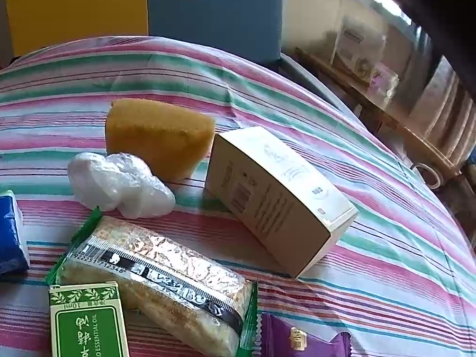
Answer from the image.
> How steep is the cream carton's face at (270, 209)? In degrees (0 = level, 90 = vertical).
90°
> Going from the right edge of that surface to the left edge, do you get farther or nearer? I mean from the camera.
Farther
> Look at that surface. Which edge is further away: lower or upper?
Lower
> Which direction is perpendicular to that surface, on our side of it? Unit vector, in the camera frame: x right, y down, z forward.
(-0.64, 0.25, -0.73)
